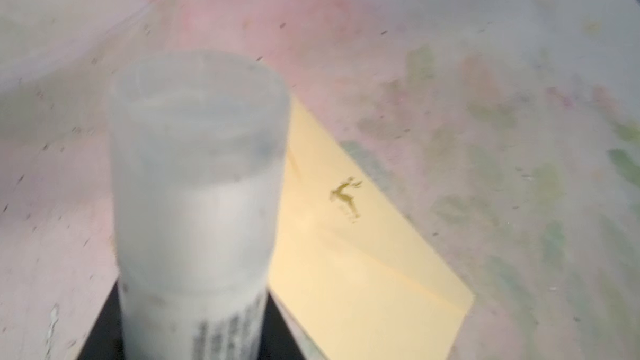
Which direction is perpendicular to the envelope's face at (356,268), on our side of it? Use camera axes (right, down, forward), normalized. x=0.53, y=-0.13, z=-0.84
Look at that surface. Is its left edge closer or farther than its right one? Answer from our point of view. closer
